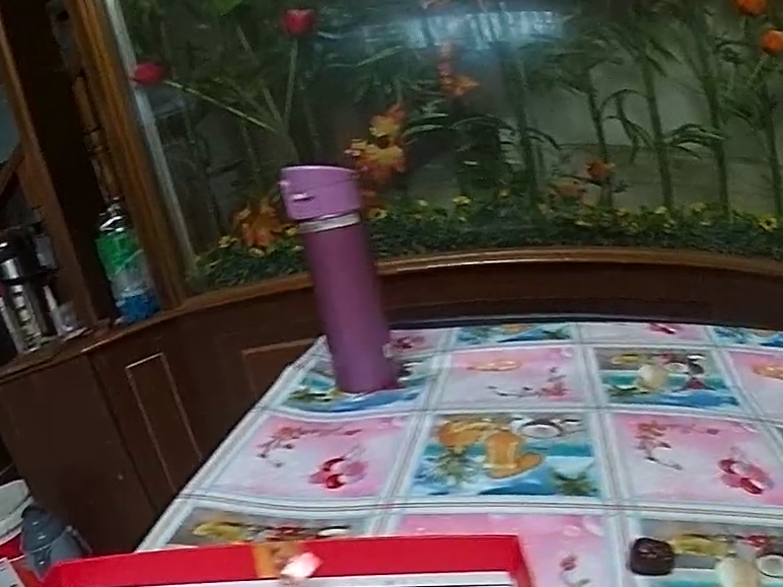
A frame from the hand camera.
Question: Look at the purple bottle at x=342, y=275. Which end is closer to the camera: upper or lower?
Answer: Upper.

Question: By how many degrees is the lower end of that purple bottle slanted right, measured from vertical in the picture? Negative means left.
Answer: 13

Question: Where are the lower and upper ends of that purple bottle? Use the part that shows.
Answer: x=367, y=392 and x=315, y=161

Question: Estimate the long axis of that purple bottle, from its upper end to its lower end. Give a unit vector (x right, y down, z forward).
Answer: (0.16, 0.96, 0.21)

